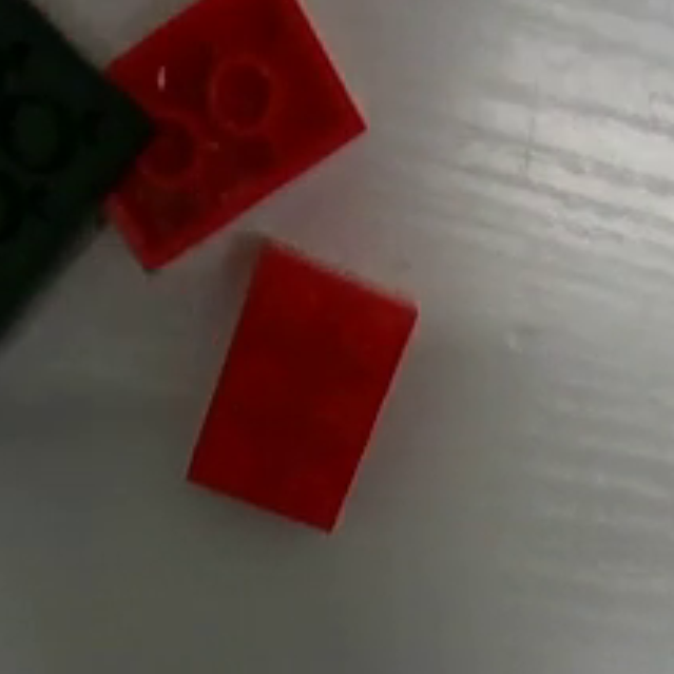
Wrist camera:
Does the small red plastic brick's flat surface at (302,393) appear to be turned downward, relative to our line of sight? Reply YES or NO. YES
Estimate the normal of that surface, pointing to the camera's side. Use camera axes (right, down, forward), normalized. x=-0.01, y=0.17, z=-0.99
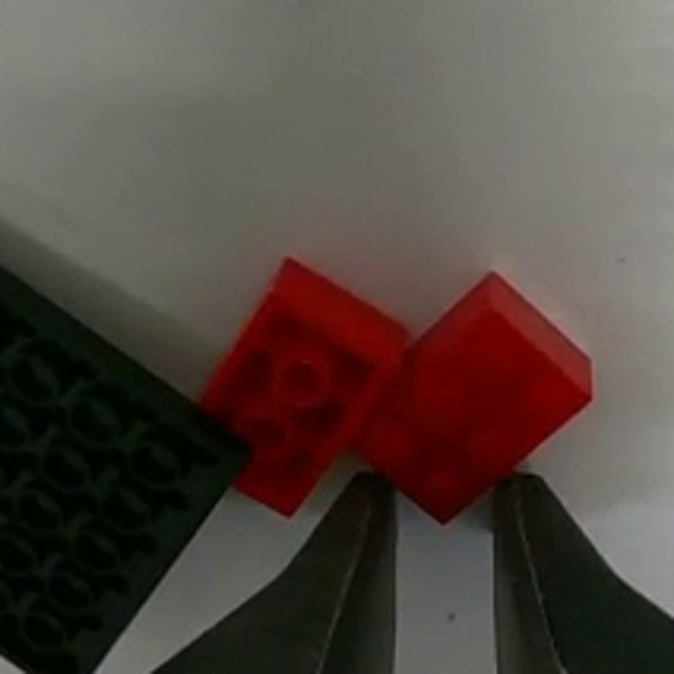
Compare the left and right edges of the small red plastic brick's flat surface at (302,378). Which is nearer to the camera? Right
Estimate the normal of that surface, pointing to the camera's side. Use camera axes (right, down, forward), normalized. x=-0.17, y=0.45, z=-0.88
